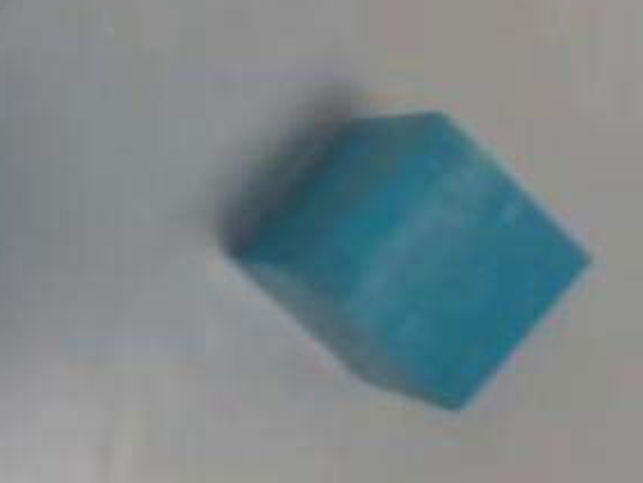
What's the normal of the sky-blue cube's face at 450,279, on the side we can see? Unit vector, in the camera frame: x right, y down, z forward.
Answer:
x=0.35, y=0.04, z=-0.93
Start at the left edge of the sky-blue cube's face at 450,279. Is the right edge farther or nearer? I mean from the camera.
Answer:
farther
